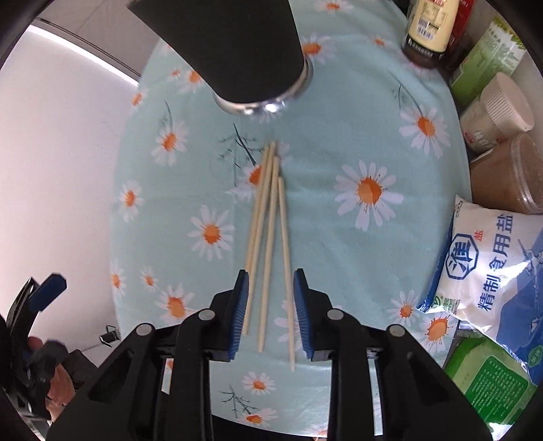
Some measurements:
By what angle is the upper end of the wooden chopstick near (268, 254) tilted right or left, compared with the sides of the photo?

5 degrees right

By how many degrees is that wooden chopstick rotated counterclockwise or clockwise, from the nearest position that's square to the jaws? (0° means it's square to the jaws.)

5 degrees clockwise

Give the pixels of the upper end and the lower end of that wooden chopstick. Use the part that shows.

(276, 156) and (260, 352)

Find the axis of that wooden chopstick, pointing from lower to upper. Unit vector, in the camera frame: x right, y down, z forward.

x=0.08, y=-1.00, z=0.01

